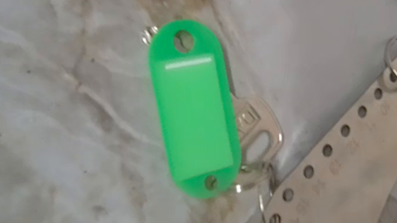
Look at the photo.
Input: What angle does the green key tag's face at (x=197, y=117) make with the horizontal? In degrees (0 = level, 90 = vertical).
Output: 10°
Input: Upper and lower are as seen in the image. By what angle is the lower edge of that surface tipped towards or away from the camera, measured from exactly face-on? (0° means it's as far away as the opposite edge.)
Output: 2° away
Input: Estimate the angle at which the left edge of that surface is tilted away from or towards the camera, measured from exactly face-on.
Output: 7° towards
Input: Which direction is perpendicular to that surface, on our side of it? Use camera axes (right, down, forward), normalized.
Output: x=0.13, y=0.03, z=-0.99
